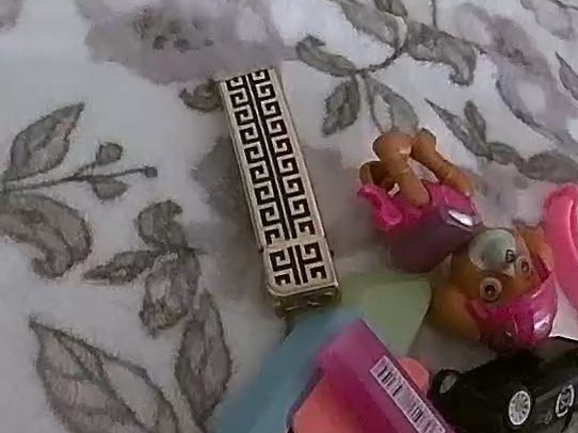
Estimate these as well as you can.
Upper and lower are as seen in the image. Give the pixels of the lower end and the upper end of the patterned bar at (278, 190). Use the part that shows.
(305, 311) and (246, 71)
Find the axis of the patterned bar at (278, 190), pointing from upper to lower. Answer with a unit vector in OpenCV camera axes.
x=0.20, y=0.88, z=-0.43
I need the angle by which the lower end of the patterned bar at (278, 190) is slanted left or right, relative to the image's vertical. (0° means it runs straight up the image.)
14° right
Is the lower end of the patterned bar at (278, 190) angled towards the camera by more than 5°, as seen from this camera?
yep
